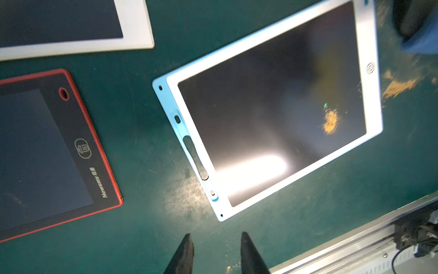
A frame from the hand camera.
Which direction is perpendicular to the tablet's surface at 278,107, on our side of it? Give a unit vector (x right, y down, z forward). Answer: x=0.20, y=0.20, z=-0.96
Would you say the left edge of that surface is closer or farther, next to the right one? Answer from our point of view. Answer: Closer
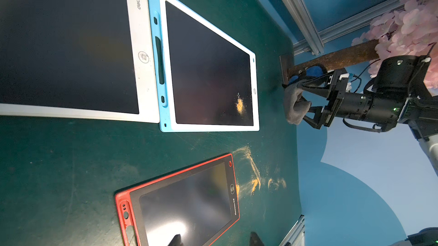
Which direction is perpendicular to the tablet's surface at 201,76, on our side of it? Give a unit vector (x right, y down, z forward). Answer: x=0.73, y=-0.10, z=-0.68
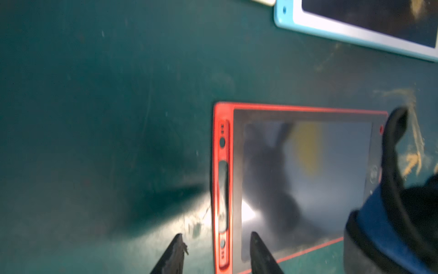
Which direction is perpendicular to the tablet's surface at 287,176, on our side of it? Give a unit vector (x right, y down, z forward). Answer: x=0.34, y=0.08, z=-0.94
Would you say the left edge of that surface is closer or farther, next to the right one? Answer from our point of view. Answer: Closer
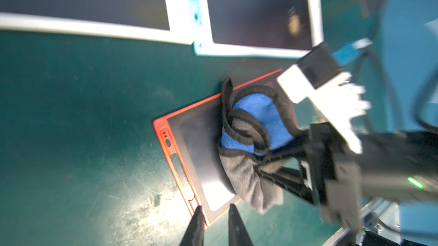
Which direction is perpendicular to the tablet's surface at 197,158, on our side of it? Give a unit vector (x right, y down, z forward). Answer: x=0.46, y=0.03, z=-0.89
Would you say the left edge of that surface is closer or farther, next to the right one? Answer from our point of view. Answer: Closer
